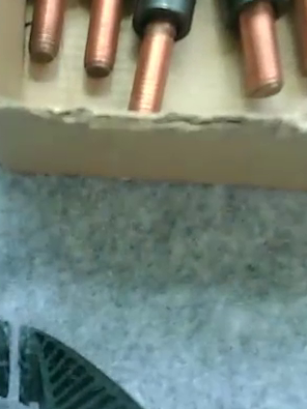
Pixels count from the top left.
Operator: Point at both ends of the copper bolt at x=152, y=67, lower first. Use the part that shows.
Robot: x=143, y=112 and x=163, y=20
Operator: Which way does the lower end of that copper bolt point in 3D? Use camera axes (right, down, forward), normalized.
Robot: x=-0.20, y=0.97, z=-0.11
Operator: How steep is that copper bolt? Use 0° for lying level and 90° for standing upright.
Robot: 10 degrees
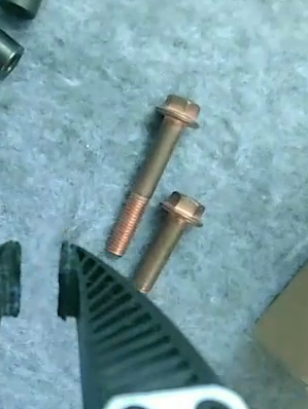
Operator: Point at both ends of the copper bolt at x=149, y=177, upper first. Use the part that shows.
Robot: x=187, y=99 and x=111, y=253
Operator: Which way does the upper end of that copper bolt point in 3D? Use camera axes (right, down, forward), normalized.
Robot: x=0.44, y=-0.89, z=-0.11
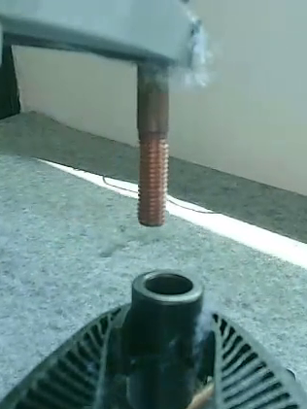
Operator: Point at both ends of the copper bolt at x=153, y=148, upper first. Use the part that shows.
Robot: x=152, y=64 and x=153, y=225
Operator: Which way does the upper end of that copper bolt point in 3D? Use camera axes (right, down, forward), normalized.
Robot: x=0.00, y=-0.95, z=-0.32
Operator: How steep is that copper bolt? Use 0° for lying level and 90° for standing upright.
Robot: 82 degrees
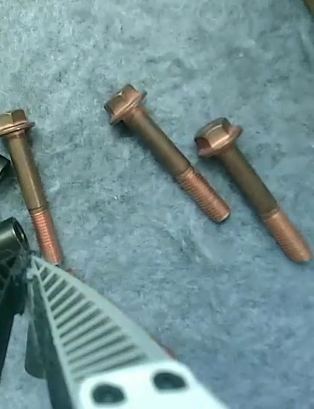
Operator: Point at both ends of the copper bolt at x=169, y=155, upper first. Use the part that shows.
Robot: x=116, y=93 and x=225, y=219
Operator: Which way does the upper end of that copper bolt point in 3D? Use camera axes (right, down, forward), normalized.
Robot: x=-0.61, y=-0.72, z=-0.31
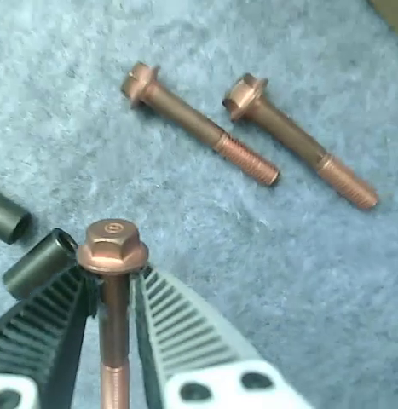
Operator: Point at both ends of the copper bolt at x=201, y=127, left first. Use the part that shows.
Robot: x=127, y=74 and x=276, y=180
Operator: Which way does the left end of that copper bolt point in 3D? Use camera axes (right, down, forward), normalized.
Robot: x=-0.80, y=-0.56, z=-0.23
